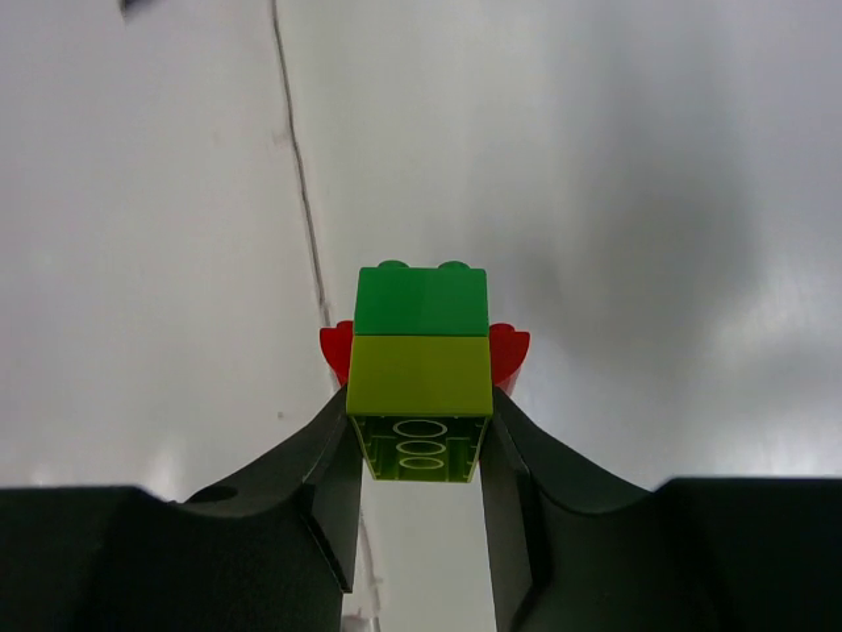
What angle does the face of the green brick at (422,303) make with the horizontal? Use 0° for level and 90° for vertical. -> 41°
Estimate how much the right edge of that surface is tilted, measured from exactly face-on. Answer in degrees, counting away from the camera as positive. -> -4
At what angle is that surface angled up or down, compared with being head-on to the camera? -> up by 33°
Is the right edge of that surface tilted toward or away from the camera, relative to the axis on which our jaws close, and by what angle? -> toward by 3°
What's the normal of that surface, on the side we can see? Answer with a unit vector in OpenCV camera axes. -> [-0.07, -0.52, -0.85]
